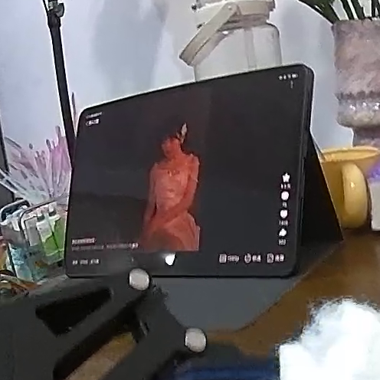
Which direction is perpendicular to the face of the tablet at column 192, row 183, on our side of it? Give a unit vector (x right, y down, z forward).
(-0.61, -0.20, -0.77)

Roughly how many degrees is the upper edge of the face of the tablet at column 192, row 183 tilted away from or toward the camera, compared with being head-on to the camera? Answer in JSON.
{"direction": "away", "degrees": 15}

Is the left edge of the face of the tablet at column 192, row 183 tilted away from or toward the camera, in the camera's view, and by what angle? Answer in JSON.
{"direction": "away", "degrees": 38}

